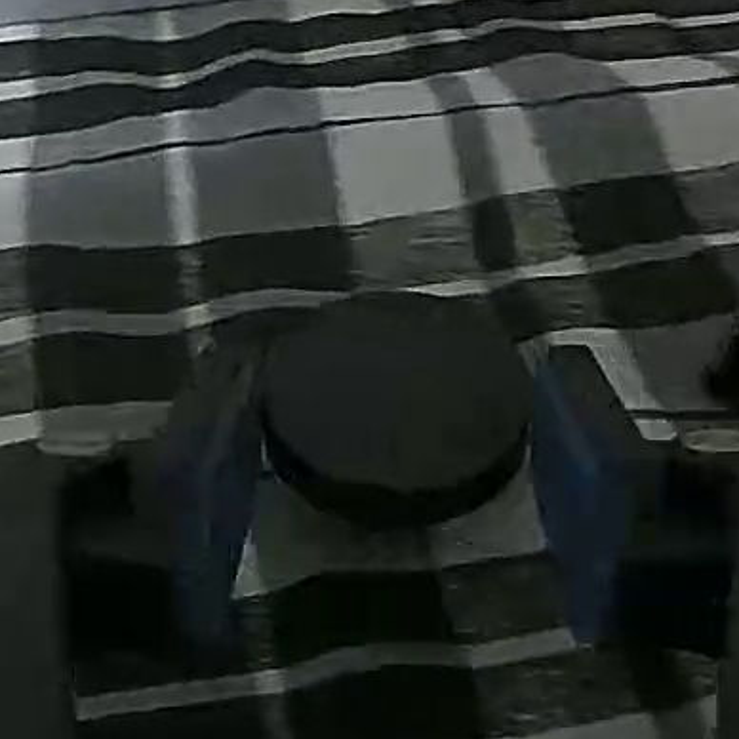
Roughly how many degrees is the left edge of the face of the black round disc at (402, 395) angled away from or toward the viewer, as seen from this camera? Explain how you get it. Normal (right, down, forward): [-0.02, -0.60, -0.80]
Result: 0 deg
